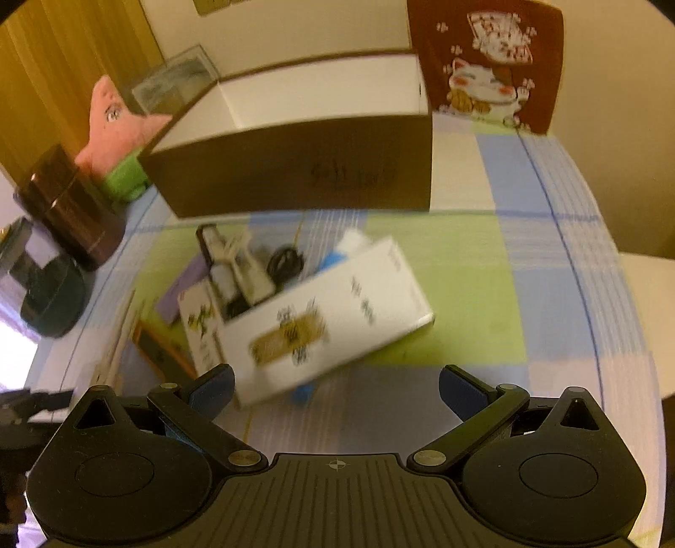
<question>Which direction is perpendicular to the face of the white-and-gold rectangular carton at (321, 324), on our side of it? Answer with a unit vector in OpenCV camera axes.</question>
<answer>x=-0.26, y=-0.28, z=-0.92</answer>
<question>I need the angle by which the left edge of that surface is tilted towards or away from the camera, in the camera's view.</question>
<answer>away by 18 degrees</answer>
